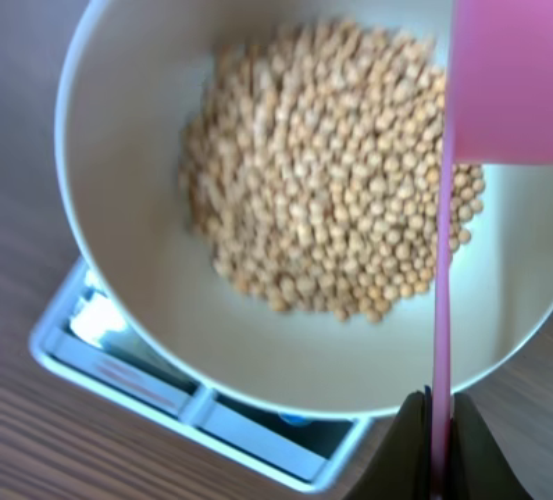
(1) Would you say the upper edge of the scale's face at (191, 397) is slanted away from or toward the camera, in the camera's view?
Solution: toward
